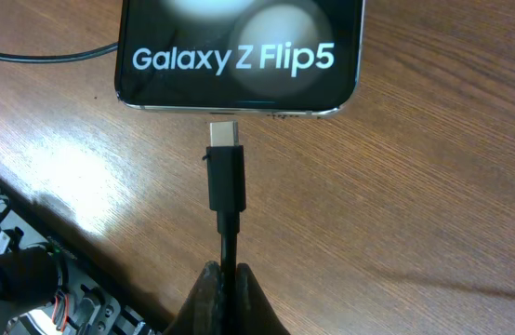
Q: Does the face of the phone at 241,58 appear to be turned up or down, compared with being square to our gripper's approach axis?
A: up
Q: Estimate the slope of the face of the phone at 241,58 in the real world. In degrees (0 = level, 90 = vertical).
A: 8°
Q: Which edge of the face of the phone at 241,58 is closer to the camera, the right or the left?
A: right
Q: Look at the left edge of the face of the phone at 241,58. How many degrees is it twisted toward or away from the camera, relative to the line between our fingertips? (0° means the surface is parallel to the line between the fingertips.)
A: 9° away
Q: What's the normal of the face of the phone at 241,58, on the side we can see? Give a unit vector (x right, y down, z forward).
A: (-0.08, 0.01, -1.00)
